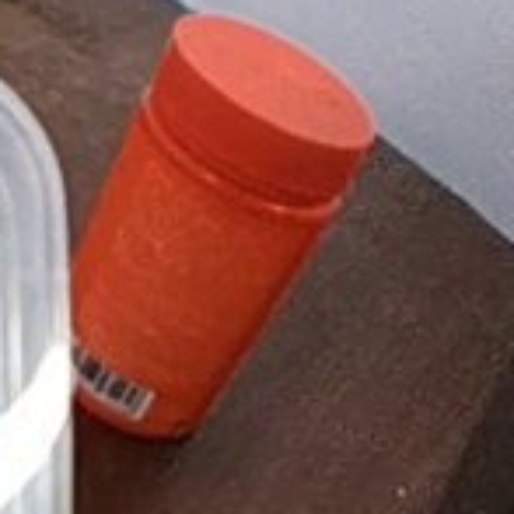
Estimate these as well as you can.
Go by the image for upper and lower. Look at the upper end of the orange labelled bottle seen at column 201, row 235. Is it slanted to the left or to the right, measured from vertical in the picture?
to the right
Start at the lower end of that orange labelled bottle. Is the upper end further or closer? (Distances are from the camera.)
closer
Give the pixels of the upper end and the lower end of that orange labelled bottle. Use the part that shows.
column 281, row 38 and column 114, row 425
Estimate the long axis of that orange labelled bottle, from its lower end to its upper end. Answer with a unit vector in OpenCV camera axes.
x=0.41, y=-0.77, z=-0.49
